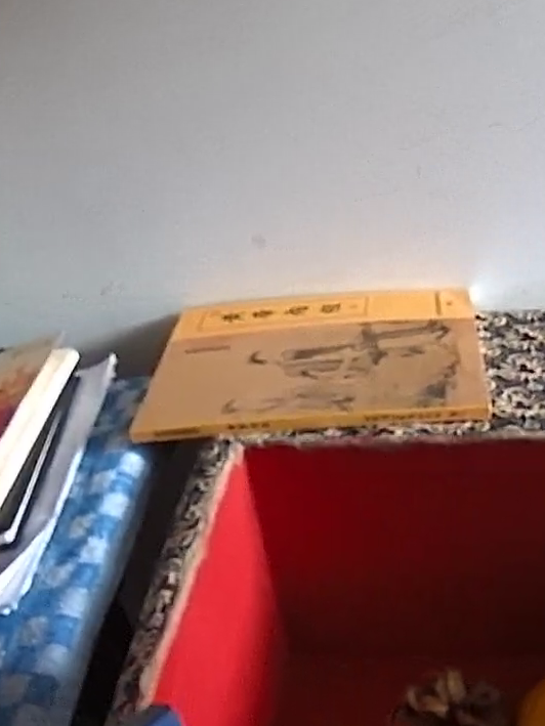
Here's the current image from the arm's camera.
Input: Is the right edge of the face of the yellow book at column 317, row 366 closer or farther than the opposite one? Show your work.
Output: Normal (right, down, forward): (-0.17, -0.84, -0.52)
Result: Closer
